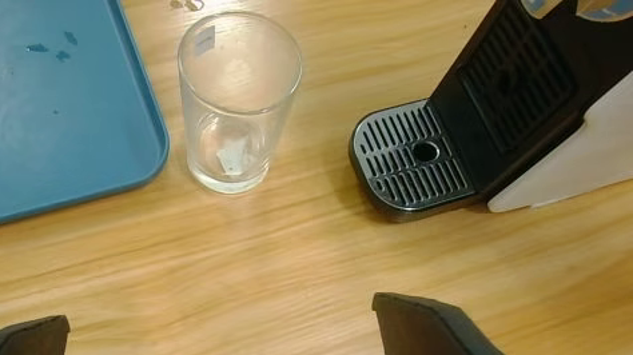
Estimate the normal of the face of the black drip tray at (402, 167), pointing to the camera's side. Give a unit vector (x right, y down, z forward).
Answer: x=0.27, y=-0.54, z=-0.80
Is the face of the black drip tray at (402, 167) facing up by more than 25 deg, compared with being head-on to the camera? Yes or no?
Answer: Yes.
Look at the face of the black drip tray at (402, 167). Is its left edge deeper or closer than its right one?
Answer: Closer.
